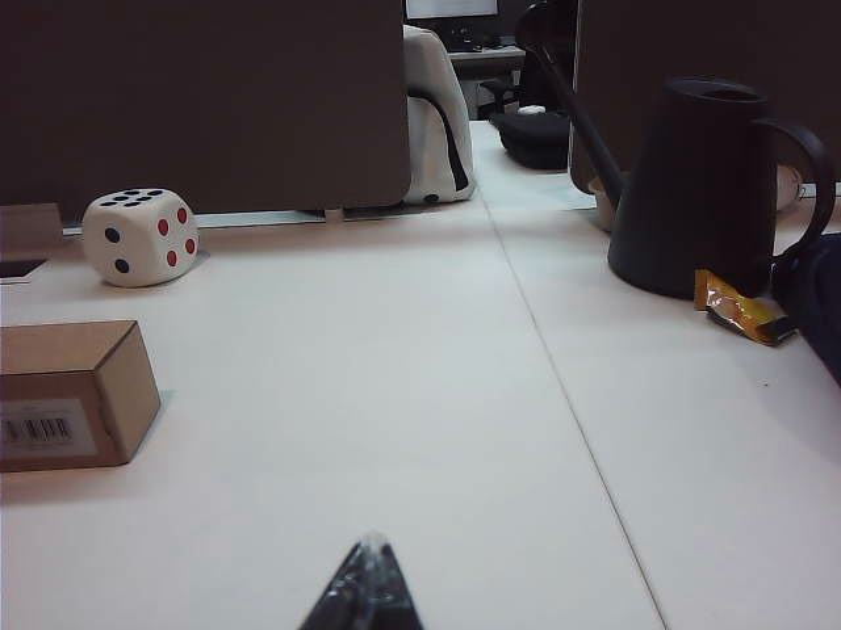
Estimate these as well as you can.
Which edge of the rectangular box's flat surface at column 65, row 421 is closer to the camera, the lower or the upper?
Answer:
upper
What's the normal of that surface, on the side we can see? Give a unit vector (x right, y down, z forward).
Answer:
x=0.04, y=0.41, z=-0.91
